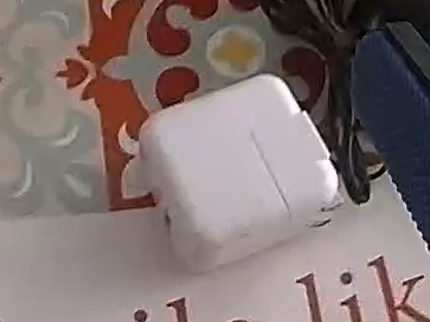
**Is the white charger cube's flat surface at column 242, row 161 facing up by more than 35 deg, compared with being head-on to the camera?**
no

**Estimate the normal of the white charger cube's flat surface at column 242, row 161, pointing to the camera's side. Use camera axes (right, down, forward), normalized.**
(0.08, -0.39, -0.92)

